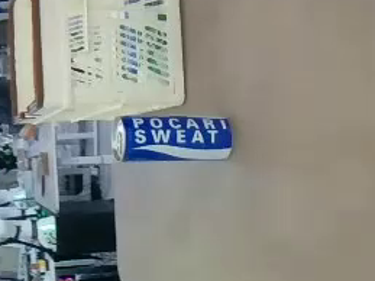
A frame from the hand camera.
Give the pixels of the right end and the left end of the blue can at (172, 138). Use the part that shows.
(232, 138) and (113, 140)
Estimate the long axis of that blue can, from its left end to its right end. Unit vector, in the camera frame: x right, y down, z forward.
[0.91, -0.02, 0.41]
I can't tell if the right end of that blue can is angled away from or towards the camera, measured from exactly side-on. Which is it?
Away
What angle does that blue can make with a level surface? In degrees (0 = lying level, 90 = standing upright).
89 deg
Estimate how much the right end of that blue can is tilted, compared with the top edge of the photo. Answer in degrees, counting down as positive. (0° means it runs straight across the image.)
-1
